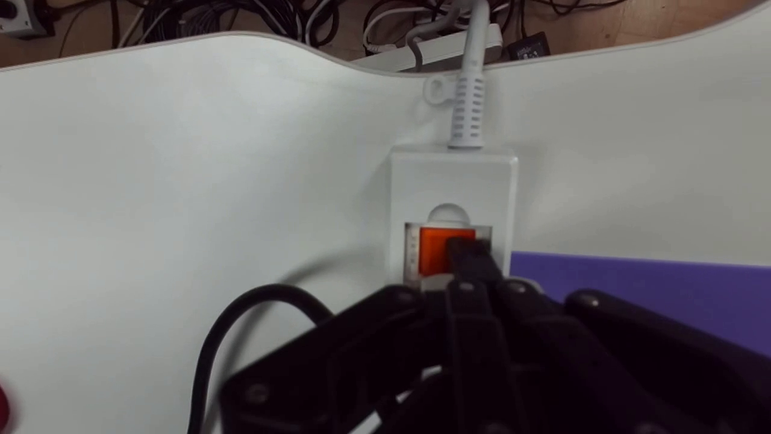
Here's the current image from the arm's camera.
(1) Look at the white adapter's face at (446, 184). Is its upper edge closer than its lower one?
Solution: yes
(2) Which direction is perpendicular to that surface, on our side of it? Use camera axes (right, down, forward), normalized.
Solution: [-0.15, 0.28, -0.95]
